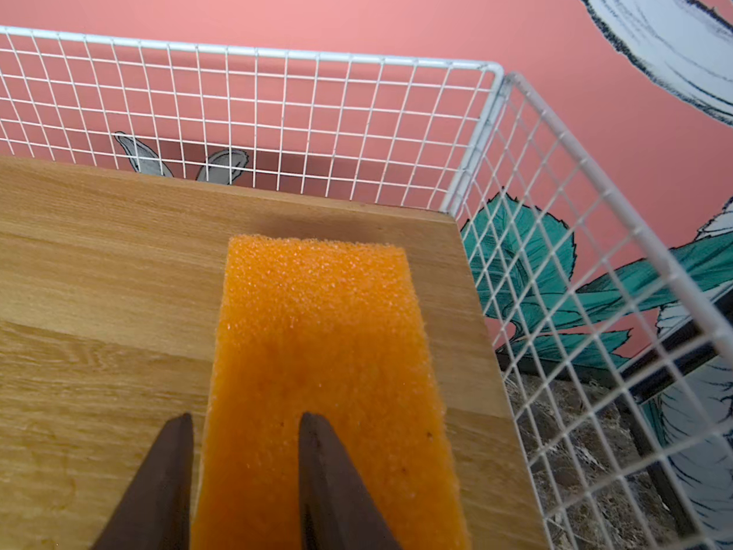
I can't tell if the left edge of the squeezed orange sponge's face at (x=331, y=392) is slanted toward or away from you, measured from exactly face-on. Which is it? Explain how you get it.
Normal (right, down, forward): x=0.20, y=-0.63, z=-0.75
Result: Toward
